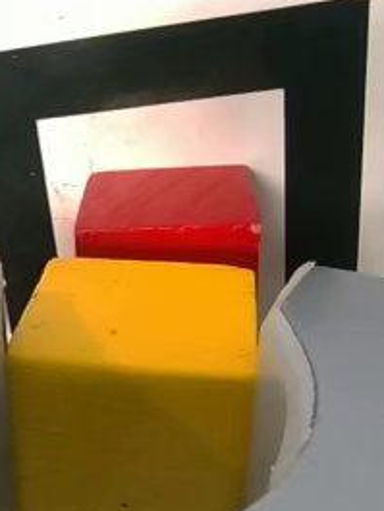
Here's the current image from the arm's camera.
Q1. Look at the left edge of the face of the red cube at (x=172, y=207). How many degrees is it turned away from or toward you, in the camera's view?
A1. 4° away from me.

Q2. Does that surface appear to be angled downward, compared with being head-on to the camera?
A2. No.

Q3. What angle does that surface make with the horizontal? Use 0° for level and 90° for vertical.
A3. 87°.

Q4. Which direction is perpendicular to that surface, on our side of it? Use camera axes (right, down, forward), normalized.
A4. x=-0.01, y=-0.89, z=-0.45

